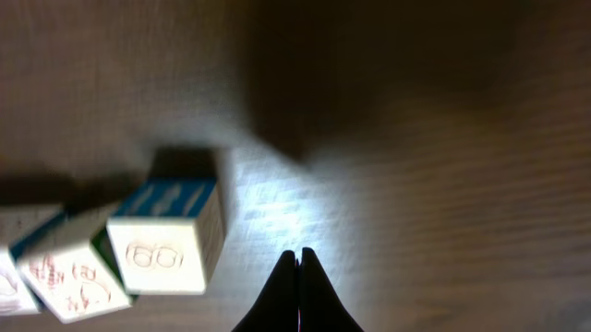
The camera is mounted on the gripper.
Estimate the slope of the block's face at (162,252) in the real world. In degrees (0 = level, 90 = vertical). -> 9 deg
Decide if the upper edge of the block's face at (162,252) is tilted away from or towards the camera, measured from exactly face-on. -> towards the camera
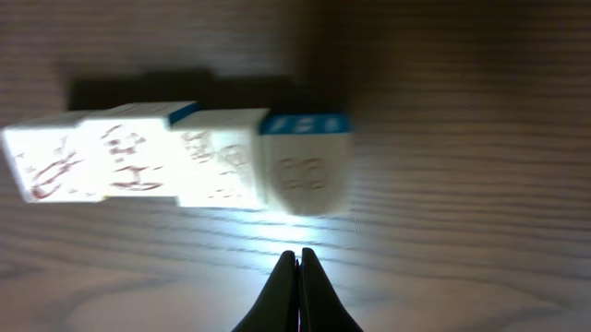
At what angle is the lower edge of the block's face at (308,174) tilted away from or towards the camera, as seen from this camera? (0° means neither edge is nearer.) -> 23 deg away from the camera
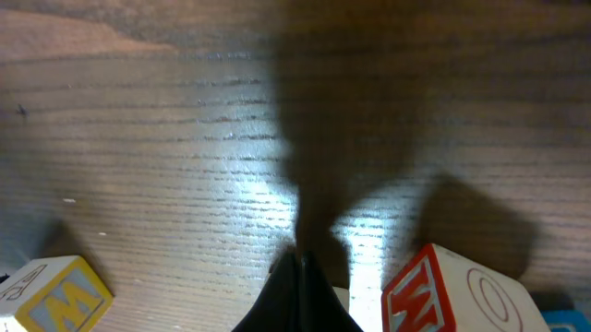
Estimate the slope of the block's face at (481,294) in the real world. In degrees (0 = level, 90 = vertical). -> 89 deg
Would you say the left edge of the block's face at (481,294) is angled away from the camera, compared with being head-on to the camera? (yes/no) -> no
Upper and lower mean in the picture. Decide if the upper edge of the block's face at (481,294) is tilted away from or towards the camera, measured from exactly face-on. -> away from the camera
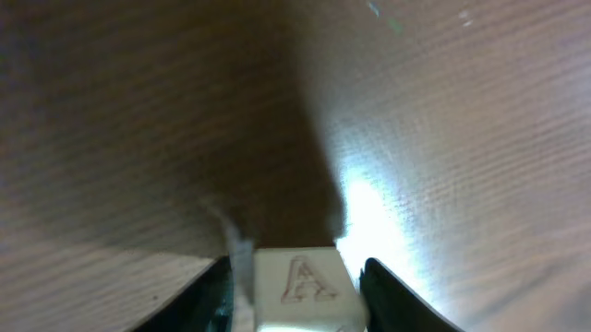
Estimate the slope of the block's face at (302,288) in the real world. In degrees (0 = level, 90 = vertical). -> 90 deg
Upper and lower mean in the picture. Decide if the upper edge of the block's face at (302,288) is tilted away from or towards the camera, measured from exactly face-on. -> away from the camera
